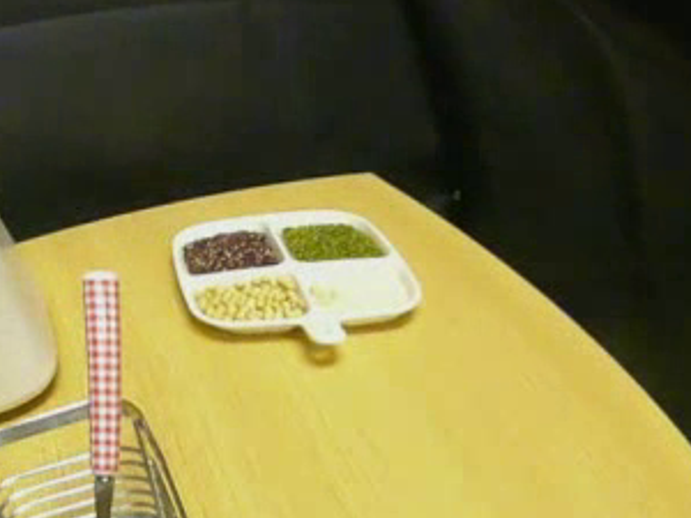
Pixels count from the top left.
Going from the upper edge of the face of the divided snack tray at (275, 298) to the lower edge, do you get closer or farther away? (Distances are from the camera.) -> closer
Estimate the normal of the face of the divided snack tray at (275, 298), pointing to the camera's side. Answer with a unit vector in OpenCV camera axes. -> (-0.07, -0.85, -0.52)
